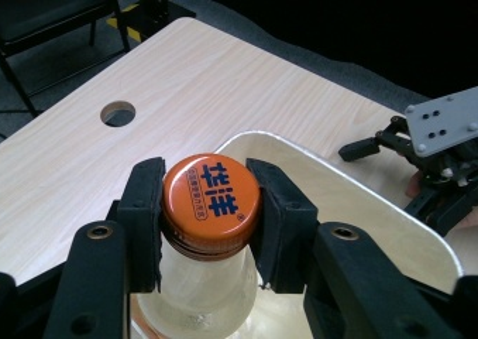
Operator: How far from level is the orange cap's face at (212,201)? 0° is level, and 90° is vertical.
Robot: 3 degrees.
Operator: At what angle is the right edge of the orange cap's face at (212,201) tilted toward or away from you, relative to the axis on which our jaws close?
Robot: 0 degrees.
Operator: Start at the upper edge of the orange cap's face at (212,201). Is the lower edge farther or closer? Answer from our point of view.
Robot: Closer.
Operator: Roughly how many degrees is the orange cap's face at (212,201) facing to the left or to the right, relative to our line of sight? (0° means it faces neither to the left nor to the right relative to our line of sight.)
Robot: To the right by 6 degrees.
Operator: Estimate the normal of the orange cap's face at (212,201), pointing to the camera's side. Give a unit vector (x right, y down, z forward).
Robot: x=0.16, y=-0.58, z=-0.80
